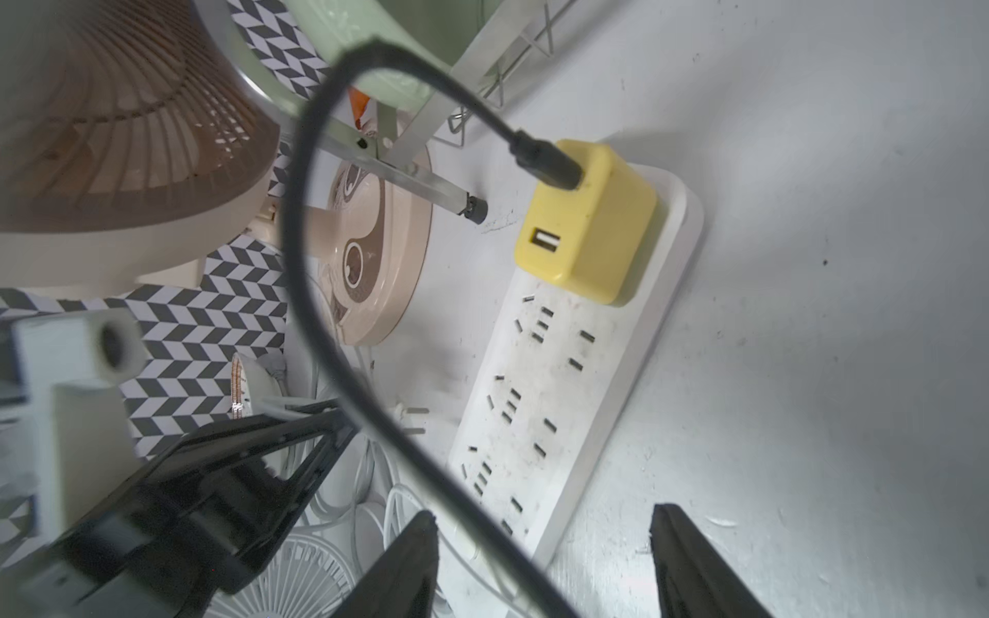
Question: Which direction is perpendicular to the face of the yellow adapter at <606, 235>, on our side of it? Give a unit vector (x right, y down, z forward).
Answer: [0.55, 0.39, -0.74]

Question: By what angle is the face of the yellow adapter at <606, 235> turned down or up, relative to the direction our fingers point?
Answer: Down by 3°.

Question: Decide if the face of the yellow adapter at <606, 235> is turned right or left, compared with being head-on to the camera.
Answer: Right.

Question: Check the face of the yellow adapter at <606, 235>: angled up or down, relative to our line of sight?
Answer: Down.

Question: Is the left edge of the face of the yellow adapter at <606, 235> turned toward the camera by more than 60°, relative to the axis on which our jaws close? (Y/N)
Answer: N

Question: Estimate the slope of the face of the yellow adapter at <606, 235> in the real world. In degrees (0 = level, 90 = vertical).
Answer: 84°.

